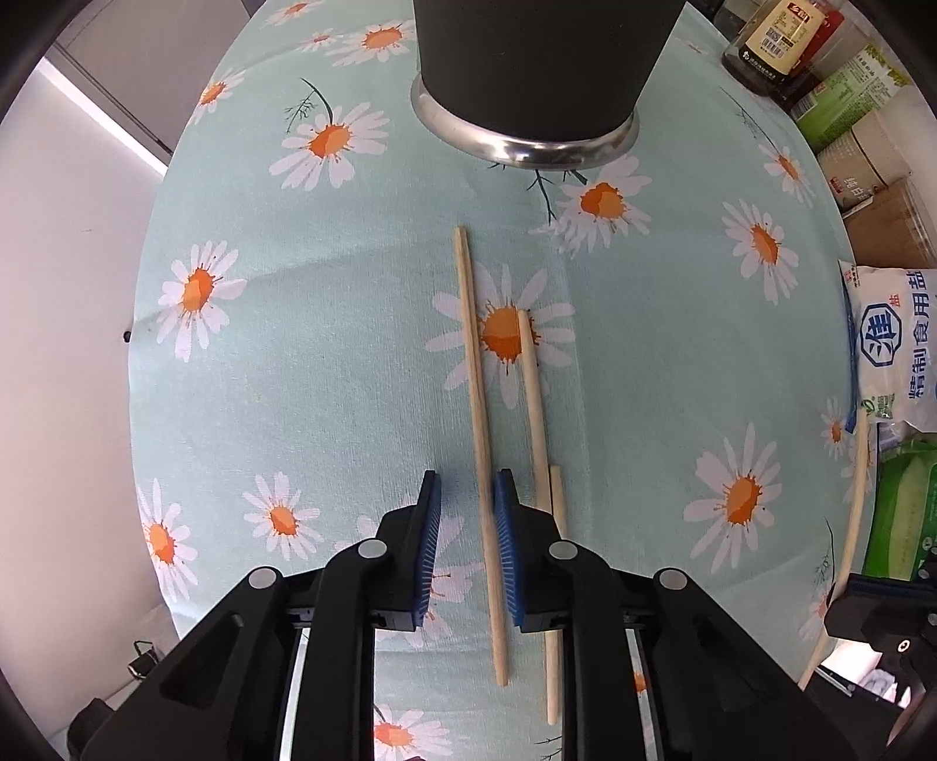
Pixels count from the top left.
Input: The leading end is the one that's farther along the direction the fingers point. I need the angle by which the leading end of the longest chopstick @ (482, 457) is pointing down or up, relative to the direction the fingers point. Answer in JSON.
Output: {"direction": "up", "degrees": 71}
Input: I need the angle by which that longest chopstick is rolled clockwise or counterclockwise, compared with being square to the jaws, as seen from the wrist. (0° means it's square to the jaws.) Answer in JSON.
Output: {"direction": "counterclockwise", "degrees": 6}
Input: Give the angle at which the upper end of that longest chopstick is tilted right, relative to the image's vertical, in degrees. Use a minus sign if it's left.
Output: -5
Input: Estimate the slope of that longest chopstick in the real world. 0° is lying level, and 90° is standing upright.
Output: 0 deg
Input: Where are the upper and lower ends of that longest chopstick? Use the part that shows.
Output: (460, 226) and (503, 686)
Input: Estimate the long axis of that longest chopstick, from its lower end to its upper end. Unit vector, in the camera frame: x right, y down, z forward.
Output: (-0.09, -0.99, 0.09)
